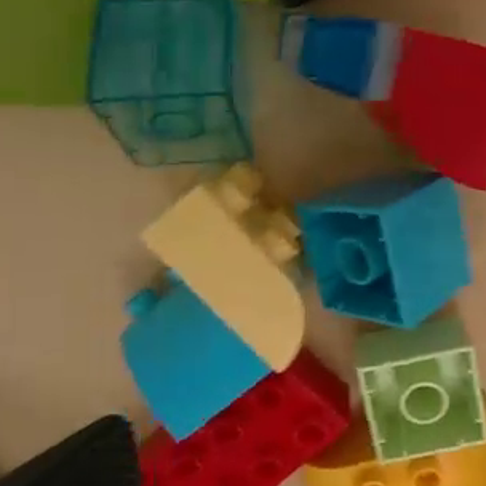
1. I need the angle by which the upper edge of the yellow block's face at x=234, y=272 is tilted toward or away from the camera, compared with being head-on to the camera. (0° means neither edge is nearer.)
Toward the camera by 18°.
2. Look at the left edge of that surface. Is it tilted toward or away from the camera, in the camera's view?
Away from the camera.
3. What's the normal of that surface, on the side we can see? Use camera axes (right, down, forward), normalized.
[-0.18, 0.26, -0.95]
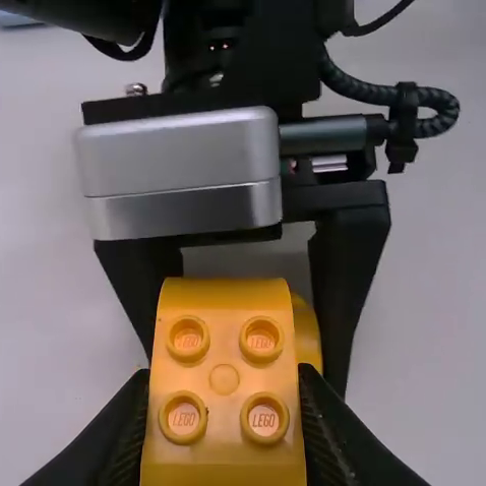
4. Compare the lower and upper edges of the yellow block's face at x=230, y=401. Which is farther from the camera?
The upper edge.
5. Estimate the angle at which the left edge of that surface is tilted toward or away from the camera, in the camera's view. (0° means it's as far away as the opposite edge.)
Away from the camera by 2°.
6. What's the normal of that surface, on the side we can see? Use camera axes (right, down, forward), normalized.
[0.00, -0.56, -0.83]
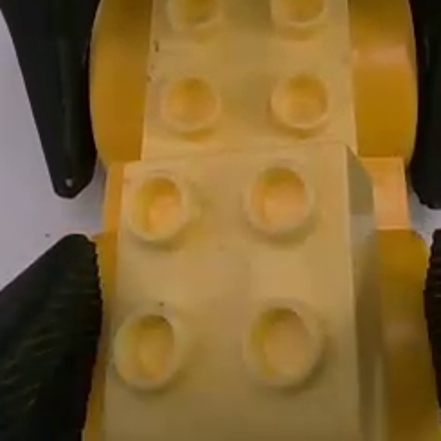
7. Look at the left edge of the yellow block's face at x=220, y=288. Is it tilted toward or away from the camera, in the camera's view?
Away from the camera.
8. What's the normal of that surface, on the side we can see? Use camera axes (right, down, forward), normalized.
[-0.16, -0.18, -0.97]
